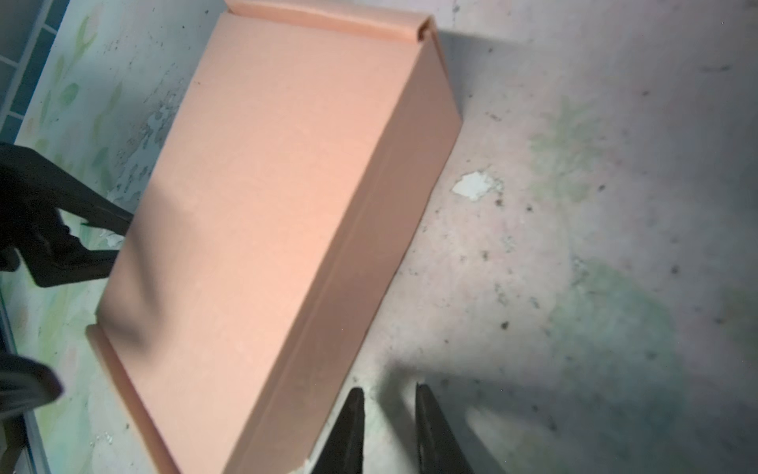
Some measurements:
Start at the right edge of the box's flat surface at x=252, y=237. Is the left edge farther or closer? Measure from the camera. Farther.
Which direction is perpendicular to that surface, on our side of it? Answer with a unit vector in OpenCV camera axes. x=-0.42, y=-0.20, z=-0.88
